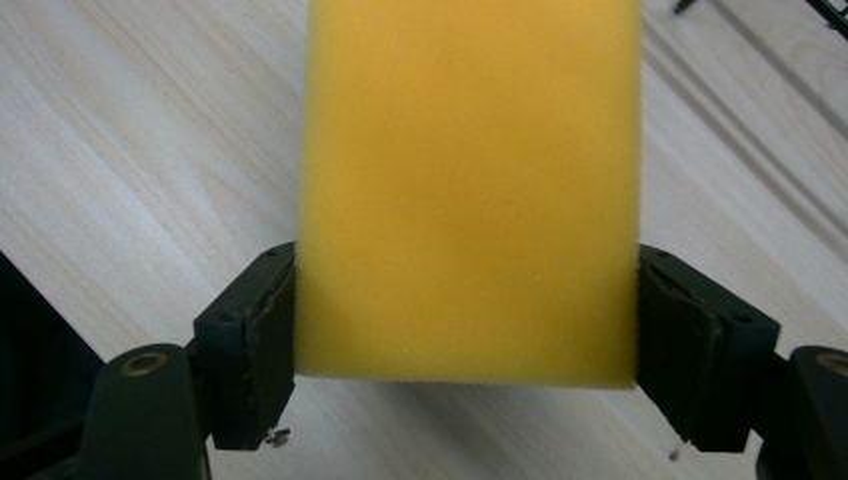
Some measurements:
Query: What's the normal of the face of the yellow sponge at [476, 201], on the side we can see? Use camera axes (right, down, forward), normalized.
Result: (-0.02, -0.01, -1.00)
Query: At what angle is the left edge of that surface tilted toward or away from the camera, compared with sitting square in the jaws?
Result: 1 degree away
